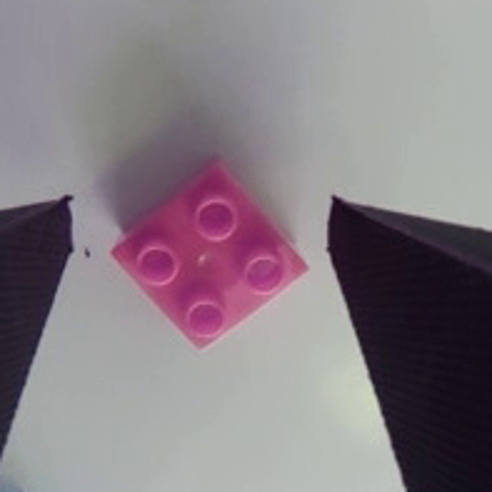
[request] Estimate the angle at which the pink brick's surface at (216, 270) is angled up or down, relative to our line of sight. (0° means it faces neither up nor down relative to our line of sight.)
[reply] 1 degree up
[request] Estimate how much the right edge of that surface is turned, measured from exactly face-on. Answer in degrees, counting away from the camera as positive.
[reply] 1
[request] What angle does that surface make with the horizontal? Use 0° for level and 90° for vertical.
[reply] 20 degrees
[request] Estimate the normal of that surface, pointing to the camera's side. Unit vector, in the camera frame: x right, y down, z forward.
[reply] (0.07, -0.06, -1.00)
